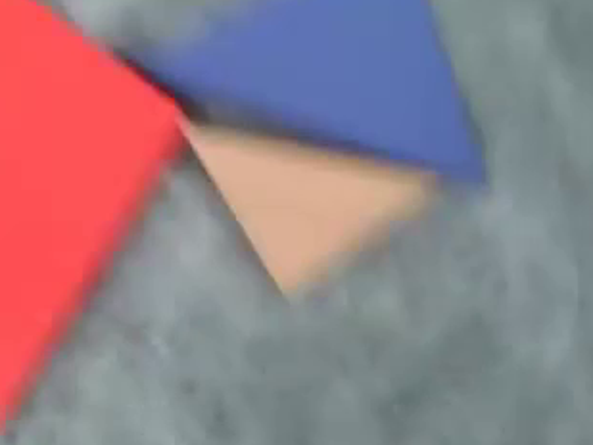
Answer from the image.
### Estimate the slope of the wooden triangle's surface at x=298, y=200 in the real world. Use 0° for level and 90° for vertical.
1 deg

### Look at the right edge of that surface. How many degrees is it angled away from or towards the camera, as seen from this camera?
19 deg away

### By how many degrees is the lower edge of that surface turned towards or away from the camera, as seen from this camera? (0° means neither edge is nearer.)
9 deg away

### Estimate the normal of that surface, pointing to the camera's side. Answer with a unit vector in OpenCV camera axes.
[0.32, 0.17, -0.93]

